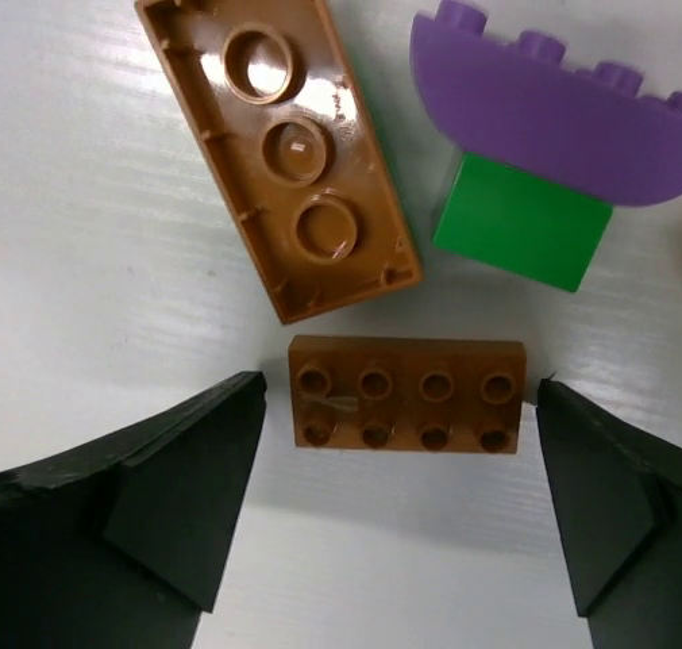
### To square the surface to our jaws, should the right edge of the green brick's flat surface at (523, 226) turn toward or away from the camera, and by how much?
turn it 1 degree away from the camera

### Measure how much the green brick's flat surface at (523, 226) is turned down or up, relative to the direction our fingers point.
30 degrees up

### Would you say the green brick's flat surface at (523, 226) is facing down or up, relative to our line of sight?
down

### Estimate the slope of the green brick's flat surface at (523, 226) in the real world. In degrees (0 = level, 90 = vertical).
1 degree

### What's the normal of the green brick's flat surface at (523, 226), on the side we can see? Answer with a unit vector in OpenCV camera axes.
(-0.16, 0.35, -0.92)

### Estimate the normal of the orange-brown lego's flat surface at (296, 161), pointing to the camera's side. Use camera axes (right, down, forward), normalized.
(-0.22, 0.38, -0.90)

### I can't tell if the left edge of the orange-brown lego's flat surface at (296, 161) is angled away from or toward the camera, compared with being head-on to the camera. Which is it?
away from the camera

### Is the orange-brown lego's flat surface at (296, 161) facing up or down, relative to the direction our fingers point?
up

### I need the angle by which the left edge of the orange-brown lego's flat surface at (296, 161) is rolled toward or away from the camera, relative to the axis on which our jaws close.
4 degrees away from the camera

